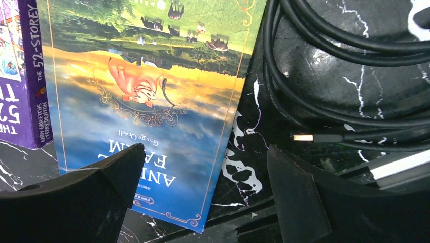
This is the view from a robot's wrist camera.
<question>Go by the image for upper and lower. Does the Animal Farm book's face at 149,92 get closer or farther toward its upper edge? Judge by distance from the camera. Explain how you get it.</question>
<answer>Normal (right, down, forward): x=-0.16, y=0.40, z=-0.91
Result: closer</answer>
